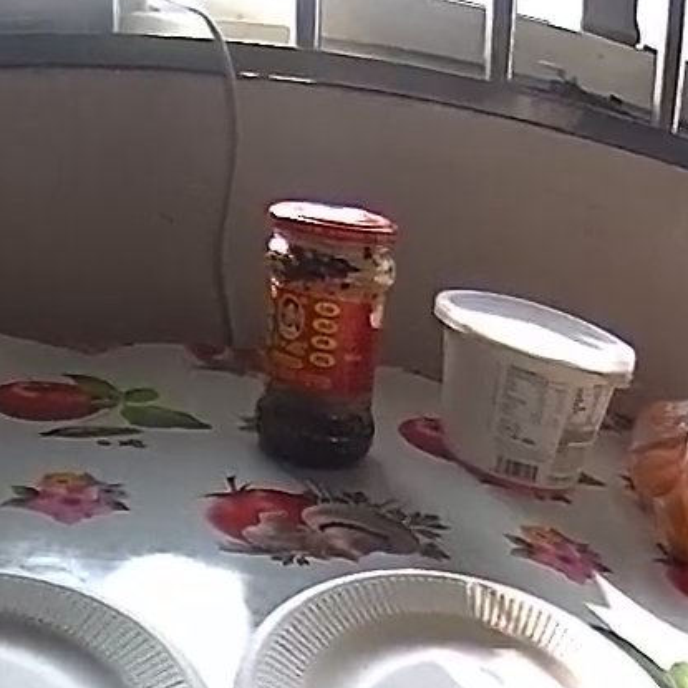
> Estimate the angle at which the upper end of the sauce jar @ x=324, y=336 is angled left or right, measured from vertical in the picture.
right by 5 degrees
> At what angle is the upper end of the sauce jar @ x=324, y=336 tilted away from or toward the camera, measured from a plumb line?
0 degrees
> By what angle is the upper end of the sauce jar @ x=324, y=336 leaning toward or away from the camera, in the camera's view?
toward by 16 degrees
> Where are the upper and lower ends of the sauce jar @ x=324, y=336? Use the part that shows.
x=335, y=204 and x=310, y=468
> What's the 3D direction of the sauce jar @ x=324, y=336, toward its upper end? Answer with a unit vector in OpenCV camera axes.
[0.13, -0.95, -0.27]
